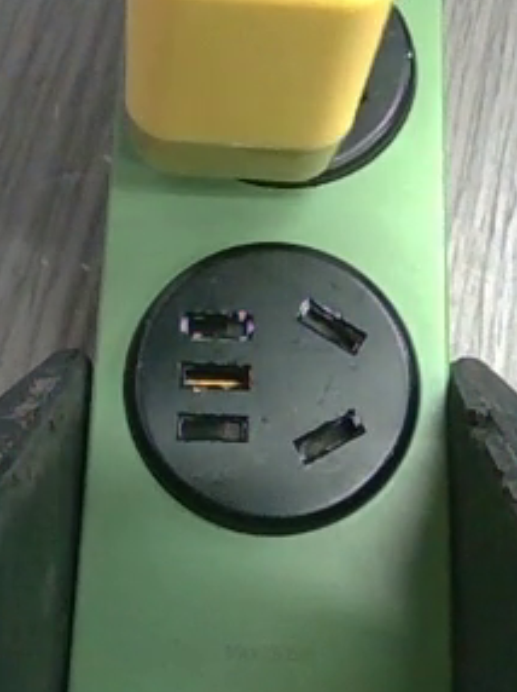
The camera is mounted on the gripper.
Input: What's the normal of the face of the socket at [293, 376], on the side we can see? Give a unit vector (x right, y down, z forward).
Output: (0.08, -0.25, -0.97)
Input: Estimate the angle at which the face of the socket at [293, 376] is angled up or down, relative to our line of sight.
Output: up by 13°
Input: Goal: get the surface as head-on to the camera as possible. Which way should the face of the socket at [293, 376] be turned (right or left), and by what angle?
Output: turn it left by 6°
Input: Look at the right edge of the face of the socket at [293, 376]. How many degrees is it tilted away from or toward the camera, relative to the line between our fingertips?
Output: away by 5°
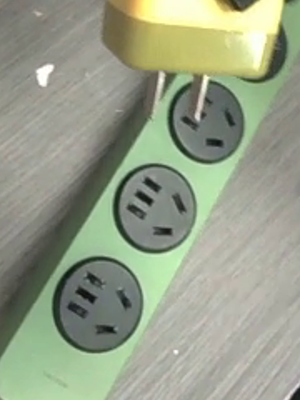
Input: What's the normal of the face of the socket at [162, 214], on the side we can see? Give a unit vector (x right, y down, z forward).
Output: (0.38, -0.07, -0.92)
